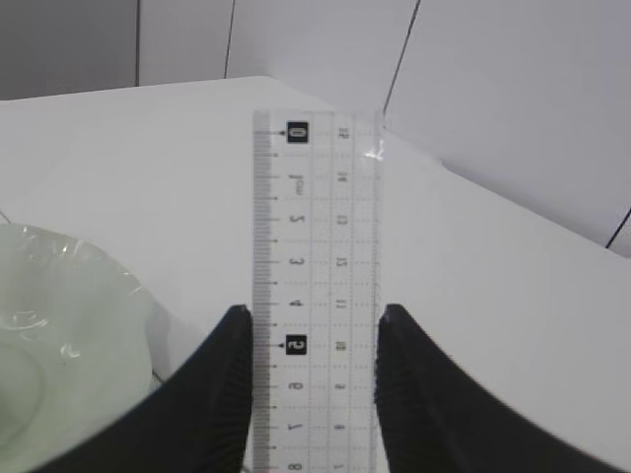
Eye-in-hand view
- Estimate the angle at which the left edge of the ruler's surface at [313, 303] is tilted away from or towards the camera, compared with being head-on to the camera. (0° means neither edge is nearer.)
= Towards by 5 degrees.
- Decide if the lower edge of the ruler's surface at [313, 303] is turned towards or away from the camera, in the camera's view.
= Away.
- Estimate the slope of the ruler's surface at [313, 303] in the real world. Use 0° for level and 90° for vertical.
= 62 degrees.
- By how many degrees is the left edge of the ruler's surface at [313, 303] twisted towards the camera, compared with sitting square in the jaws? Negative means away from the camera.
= 4
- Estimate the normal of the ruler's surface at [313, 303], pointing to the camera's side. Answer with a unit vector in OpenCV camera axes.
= x=0.09, y=0.10, z=-0.99
